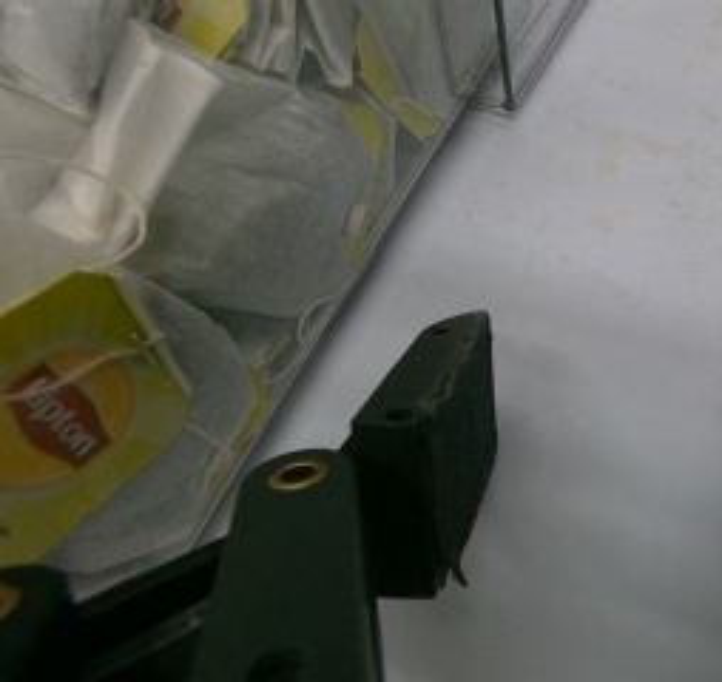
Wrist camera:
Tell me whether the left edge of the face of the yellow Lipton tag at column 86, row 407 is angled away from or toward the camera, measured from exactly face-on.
Toward the camera

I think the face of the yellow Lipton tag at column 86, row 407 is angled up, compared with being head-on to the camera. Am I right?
No

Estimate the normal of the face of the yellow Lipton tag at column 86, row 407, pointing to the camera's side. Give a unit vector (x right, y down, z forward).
[0.79, 0.30, -0.53]

